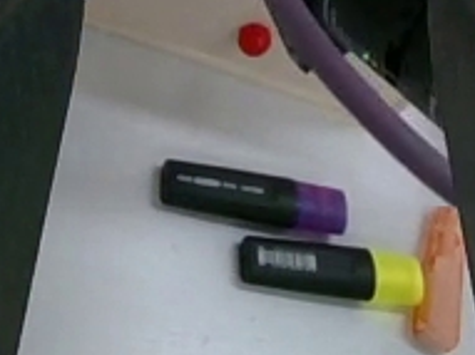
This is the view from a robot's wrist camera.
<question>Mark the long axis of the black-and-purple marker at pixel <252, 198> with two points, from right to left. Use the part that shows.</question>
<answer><347, 217> and <158, 179></answer>
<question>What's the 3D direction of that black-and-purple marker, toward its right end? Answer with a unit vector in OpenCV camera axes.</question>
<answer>(0.90, 0.19, 0.38)</answer>
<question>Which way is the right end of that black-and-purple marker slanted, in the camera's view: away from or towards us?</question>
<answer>away</answer>
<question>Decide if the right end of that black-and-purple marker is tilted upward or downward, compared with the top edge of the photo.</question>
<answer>down</answer>
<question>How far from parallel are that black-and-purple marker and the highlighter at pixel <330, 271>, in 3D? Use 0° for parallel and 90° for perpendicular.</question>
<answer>3°</answer>
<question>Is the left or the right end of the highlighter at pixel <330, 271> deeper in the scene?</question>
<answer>right</answer>
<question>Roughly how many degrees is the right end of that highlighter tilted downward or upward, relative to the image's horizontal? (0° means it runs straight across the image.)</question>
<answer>7° down</answer>
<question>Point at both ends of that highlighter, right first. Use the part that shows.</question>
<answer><424, 281> and <237, 260></answer>
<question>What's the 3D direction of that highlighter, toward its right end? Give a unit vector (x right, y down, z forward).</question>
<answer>(0.90, 0.14, 0.40)</answer>
